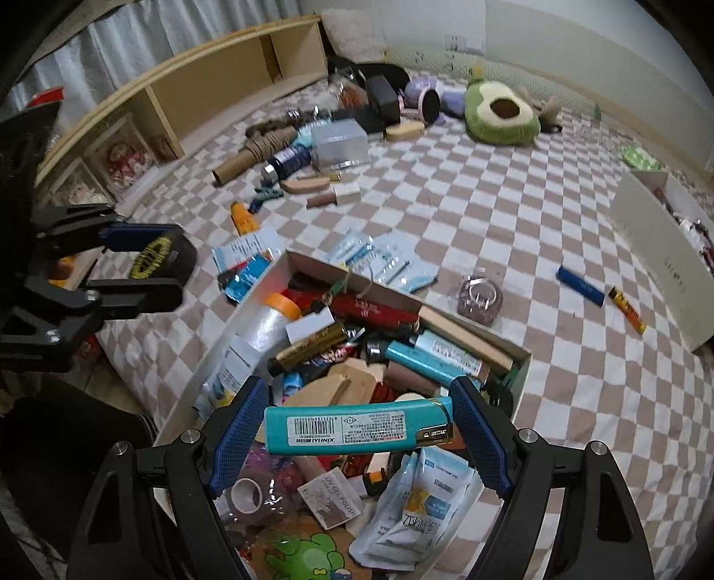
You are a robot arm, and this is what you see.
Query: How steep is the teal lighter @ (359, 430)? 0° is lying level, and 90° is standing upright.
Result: 10 degrees
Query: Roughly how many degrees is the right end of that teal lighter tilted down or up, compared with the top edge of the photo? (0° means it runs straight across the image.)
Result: up by 4 degrees
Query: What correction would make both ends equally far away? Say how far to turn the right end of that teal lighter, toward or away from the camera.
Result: turn it toward the camera by 3 degrees
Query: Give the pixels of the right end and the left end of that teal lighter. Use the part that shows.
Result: (453, 418) and (264, 431)
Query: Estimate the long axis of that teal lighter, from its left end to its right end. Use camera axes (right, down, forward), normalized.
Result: [1.00, -0.04, 0.06]
